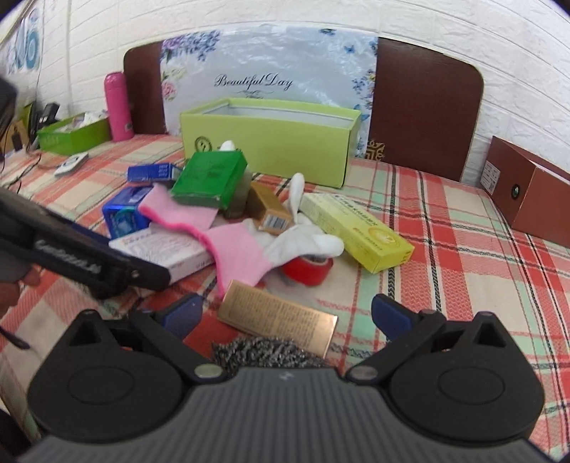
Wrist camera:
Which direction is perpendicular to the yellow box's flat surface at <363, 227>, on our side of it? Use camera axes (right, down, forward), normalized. [0.26, -0.84, -0.48]
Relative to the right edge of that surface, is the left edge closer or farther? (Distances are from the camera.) closer
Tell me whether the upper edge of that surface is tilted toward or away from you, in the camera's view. away
